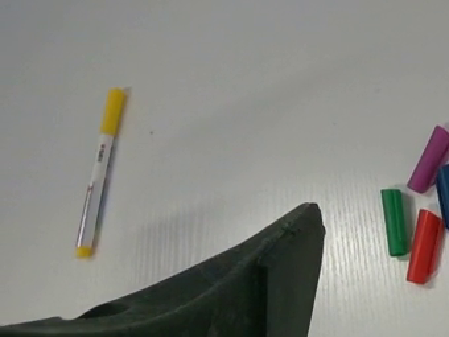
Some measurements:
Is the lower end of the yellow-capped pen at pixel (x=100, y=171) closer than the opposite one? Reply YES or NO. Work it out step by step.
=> Ends: lower (x=81, y=257); upper (x=118, y=88)
Axis, upper to lower (right, down, forward): [-0.11, 0.94, -0.31]
Result: YES
